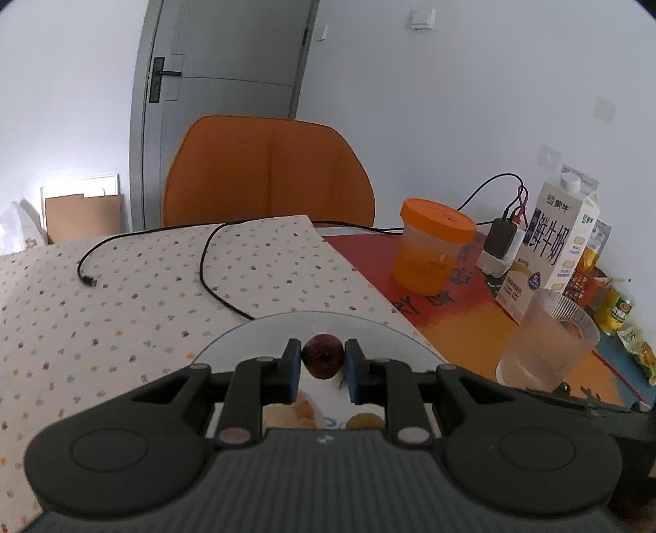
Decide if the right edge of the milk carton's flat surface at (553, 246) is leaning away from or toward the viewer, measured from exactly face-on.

Toward the viewer.

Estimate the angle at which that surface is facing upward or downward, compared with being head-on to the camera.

4 degrees upward.

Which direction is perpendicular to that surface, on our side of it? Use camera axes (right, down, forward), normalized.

x=-0.95, y=-0.02, z=-0.30

